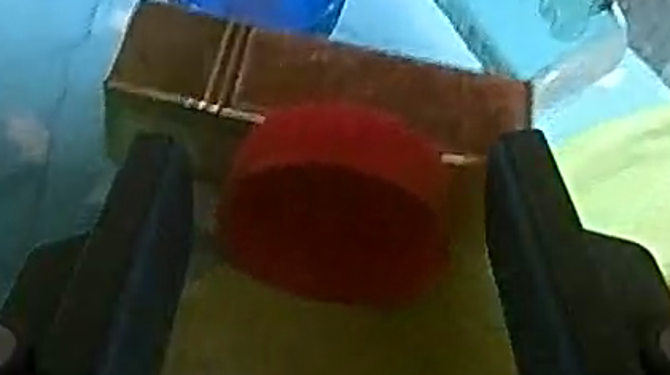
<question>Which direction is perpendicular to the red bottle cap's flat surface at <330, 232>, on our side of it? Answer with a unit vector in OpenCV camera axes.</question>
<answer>x=-0.12, y=0.69, z=-0.71</answer>
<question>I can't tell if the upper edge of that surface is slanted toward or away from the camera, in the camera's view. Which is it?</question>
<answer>Toward the camera.</answer>
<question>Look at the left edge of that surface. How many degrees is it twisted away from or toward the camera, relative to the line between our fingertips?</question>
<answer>Away from the camera by 7 degrees.</answer>
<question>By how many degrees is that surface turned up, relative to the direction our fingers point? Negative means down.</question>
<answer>-12</answer>
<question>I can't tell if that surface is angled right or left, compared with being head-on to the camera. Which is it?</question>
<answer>Left.</answer>
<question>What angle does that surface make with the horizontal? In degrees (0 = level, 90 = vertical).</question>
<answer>74 degrees.</answer>
